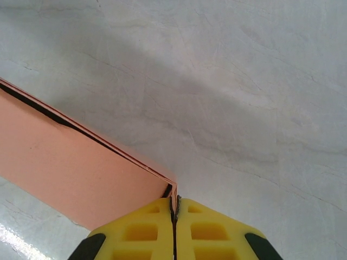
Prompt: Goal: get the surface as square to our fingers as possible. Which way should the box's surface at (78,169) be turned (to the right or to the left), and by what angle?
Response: turn it 2 degrees to the right

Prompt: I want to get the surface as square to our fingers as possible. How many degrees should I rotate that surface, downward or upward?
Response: turn it 30 degrees downward

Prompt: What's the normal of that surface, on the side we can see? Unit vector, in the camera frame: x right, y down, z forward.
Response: (-0.03, -0.07, -1.00)

